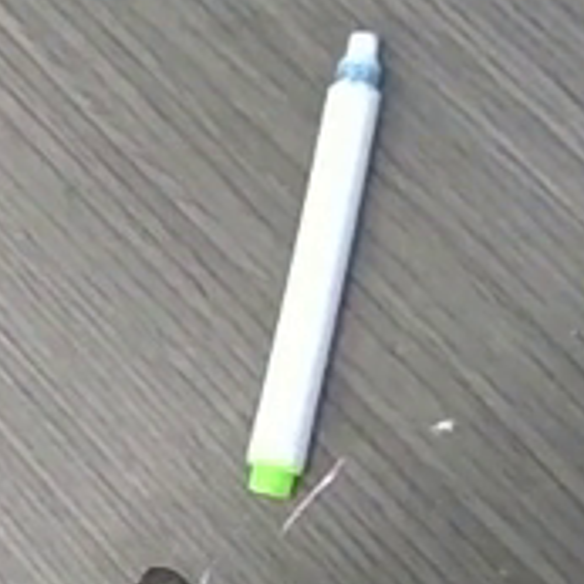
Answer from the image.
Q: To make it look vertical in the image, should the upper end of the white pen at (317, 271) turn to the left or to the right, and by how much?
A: Turn it 12° to the left
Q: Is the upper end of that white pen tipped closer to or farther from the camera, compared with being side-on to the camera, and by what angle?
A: 7° farther from the camera
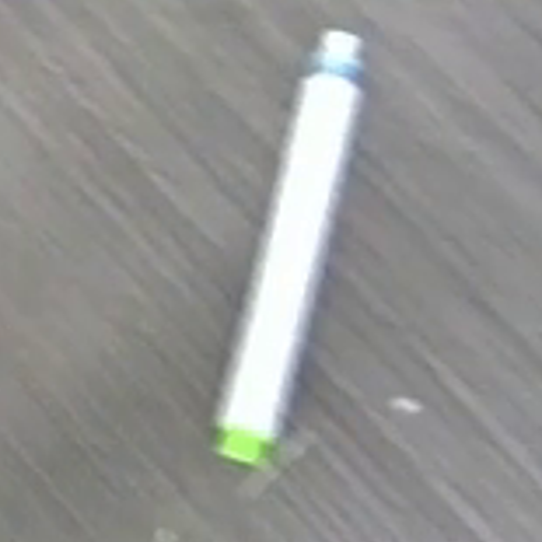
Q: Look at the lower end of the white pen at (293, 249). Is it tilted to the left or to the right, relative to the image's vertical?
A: To the left
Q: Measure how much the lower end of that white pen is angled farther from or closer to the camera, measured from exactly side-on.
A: 9° closer to the camera
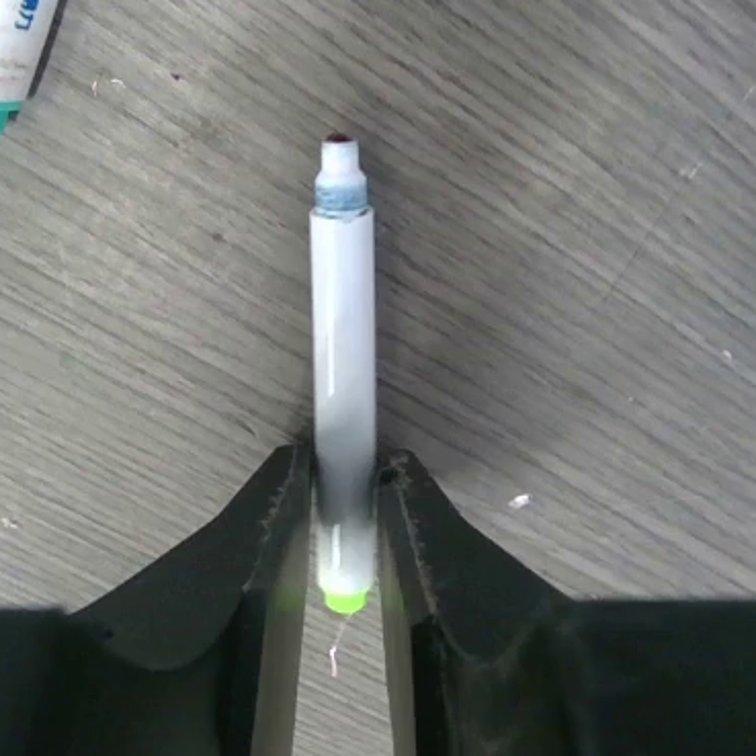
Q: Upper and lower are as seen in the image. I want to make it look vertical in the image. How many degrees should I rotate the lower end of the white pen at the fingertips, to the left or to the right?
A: Turn it 1° to the left
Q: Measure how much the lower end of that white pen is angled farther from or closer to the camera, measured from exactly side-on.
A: 28° farther from the camera
